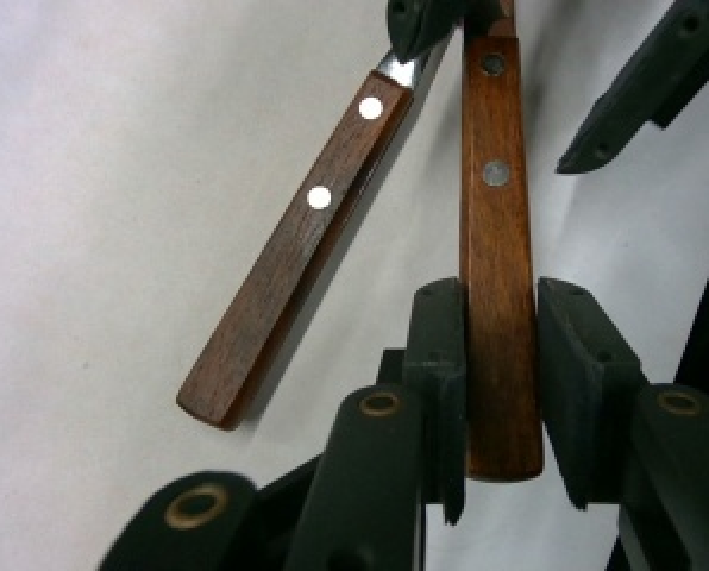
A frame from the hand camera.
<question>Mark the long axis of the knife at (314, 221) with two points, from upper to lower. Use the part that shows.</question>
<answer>(426, 29) and (200, 419)</answer>
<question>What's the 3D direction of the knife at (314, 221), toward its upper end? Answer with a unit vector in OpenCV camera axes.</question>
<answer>(0.48, -0.88, 0.01)</answer>
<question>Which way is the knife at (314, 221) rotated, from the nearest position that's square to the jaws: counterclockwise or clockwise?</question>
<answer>CW</answer>
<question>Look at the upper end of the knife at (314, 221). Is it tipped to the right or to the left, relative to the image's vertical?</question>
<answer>right</answer>
